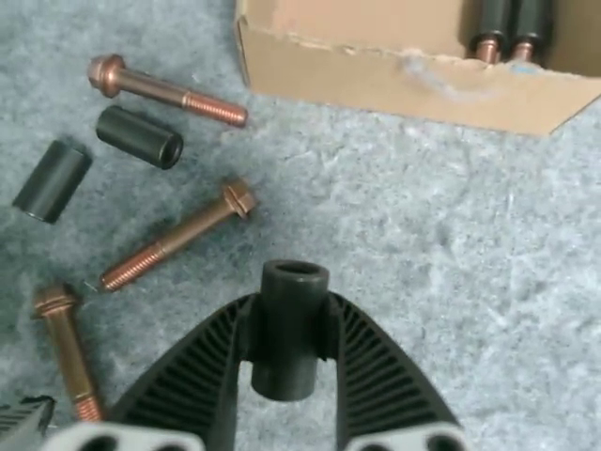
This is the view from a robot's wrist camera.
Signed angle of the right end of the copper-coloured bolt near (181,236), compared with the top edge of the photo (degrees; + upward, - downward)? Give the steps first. Ends: right (249,189); left (104,288)
Result: 34
